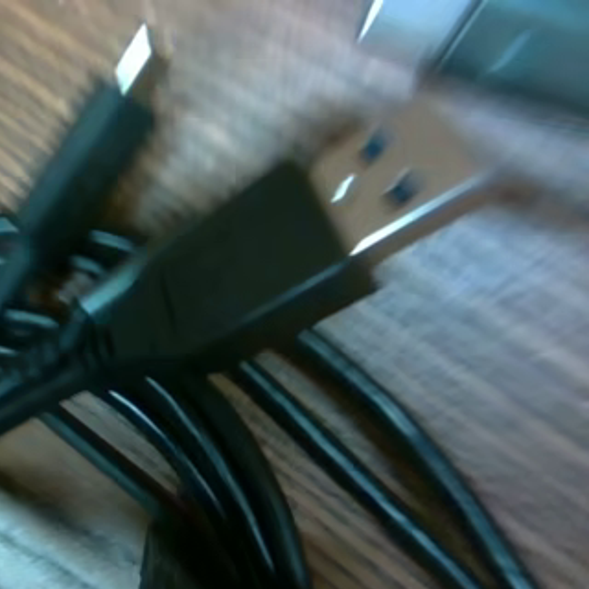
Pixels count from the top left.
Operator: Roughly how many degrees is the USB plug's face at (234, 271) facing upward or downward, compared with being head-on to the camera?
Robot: Upward by 18 degrees.
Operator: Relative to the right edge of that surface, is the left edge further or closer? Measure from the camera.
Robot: Further.
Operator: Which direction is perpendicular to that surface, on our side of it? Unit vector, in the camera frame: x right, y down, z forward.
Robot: x=-0.15, y=-0.27, z=-0.95
